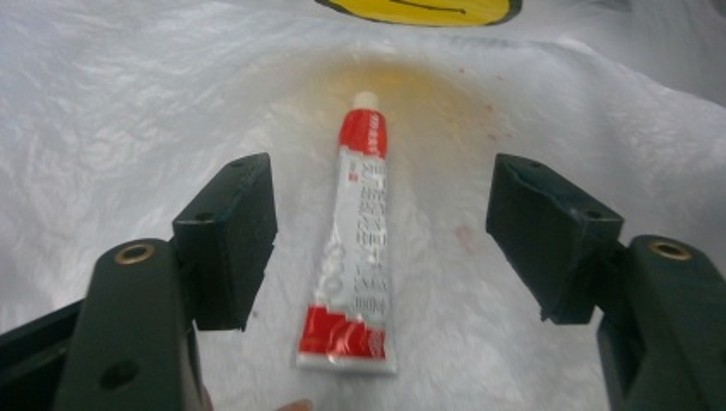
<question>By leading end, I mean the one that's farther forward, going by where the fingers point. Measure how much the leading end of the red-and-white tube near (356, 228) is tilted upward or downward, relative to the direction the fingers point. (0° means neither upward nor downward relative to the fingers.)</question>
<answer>up by 41°</answer>
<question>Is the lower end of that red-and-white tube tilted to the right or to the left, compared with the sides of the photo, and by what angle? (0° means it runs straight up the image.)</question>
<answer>left by 4°</answer>
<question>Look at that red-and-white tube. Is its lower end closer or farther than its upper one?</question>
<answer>closer</answer>
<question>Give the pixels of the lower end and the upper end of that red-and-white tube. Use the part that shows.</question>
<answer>(346, 370) and (365, 92)</answer>
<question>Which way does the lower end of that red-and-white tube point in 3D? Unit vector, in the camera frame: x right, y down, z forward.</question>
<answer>[-0.05, 0.85, -0.53]</answer>
